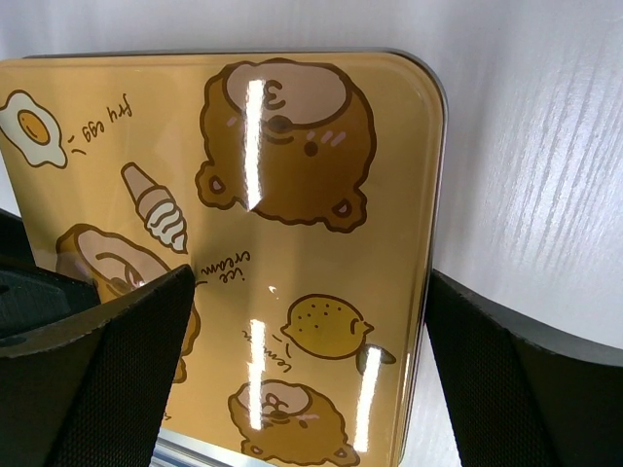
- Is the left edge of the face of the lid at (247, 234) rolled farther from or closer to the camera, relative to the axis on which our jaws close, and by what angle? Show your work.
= Normal (right, down, forward): x=-0.32, y=0.34, z=-0.88
Line between the fingertips: x=1.00, y=0.01, z=0.00
Result: 18 degrees farther from the camera.
